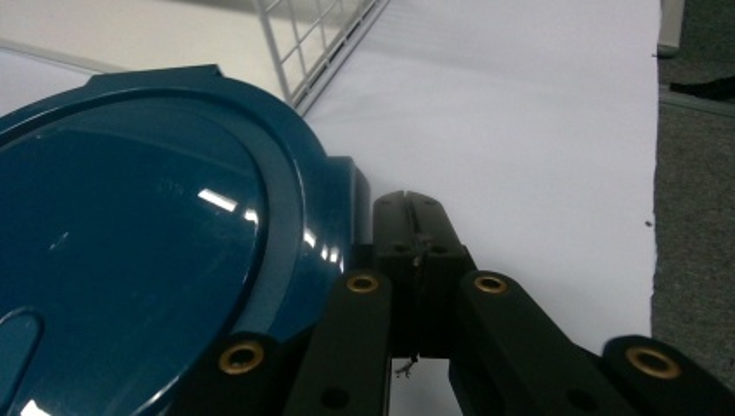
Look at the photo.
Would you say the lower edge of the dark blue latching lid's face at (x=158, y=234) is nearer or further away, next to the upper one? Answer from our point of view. Nearer
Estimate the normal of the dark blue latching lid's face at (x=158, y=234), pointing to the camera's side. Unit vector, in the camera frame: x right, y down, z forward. [-0.03, -0.44, -0.90]
